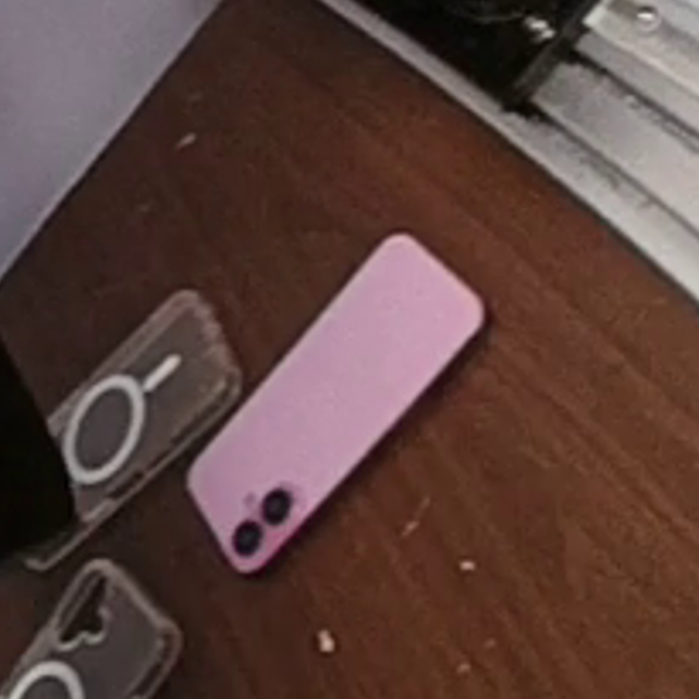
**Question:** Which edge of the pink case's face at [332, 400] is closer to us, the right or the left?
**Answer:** the right edge

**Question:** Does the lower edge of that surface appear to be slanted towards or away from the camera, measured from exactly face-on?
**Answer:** towards the camera

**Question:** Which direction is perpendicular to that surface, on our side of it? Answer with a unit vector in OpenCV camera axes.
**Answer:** x=-0.56, y=-0.42, z=-0.72

